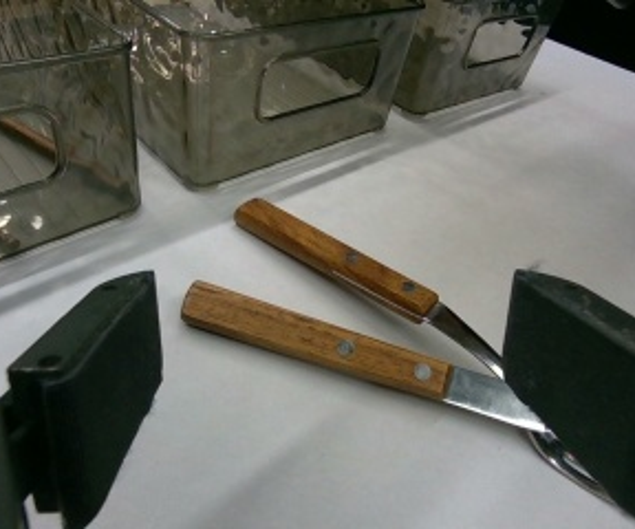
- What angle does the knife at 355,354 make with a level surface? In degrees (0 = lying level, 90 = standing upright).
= 1 degree
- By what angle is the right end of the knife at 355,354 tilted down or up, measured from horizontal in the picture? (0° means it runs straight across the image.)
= 18 degrees down
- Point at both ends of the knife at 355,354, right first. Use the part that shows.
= 548,415 and 184,300
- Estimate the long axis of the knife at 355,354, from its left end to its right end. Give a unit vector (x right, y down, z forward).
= [0.96, 0.29, -0.07]
